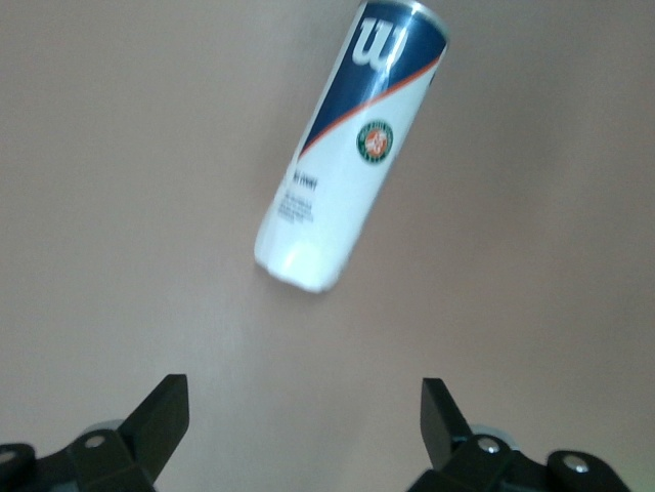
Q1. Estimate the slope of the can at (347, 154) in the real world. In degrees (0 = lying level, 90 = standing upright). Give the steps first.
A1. Ends: upper (417, 2); lower (288, 283)
Axis, lower to upper (right, down, forward): [0.42, -0.90, -0.10]
Up: [0.09, 0.15, -0.98]
Result: 0°

